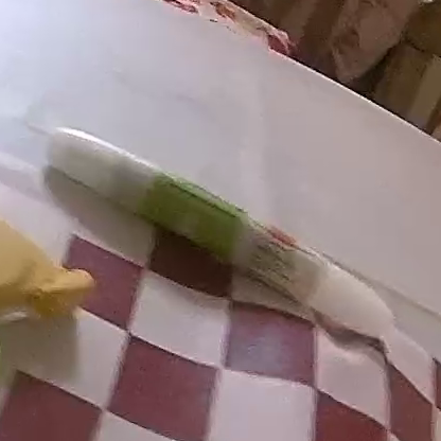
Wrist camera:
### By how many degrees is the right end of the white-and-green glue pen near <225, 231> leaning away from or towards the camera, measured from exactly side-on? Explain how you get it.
Ends: right <392, 331>; left <48, 141>
Axis, left to right (right, down, forward): (0.90, 0.45, -0.01)
Result: 0°

